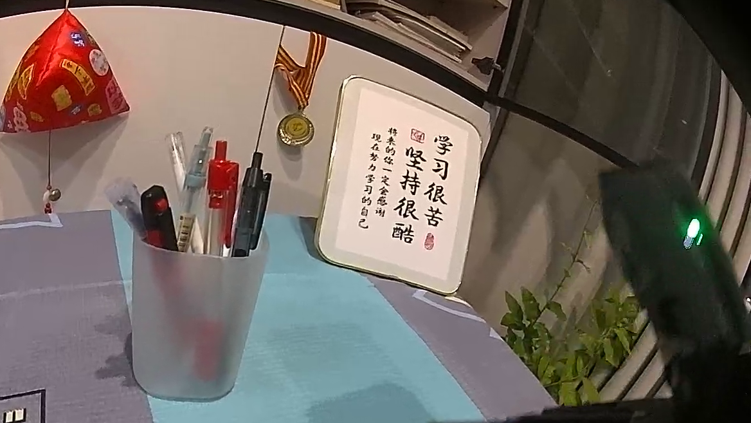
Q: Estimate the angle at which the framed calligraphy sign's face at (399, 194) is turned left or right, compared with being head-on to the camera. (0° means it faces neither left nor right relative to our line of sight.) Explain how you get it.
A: Normal (right, down, forward): x=0.38, y=-0.10, z=-0.92
Result: Right by 26 deg
